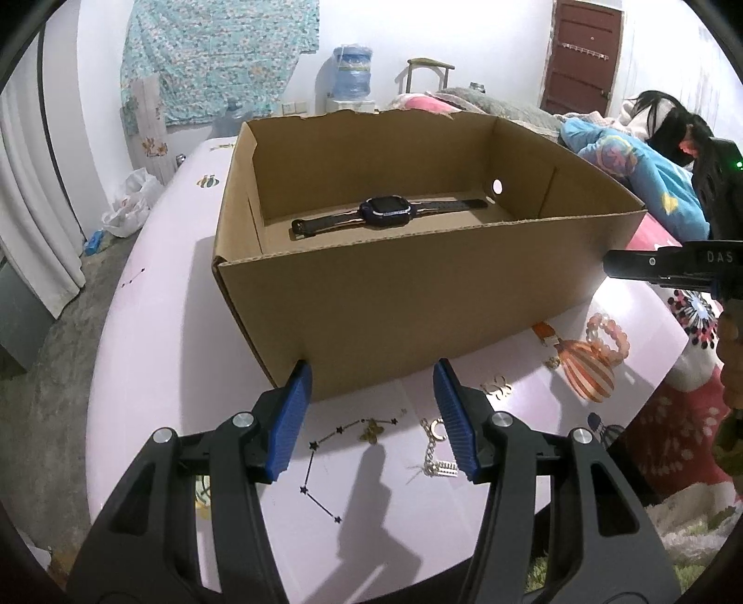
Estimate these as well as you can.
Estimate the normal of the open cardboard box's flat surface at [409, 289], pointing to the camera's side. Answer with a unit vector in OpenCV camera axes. [0.30, 0.73, -0.61]
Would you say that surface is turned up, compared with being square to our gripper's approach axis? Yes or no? no
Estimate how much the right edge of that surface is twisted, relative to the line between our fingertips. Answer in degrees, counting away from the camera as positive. 18
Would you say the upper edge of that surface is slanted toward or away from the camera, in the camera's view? toward the camera
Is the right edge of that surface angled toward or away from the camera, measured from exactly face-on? away from the camera
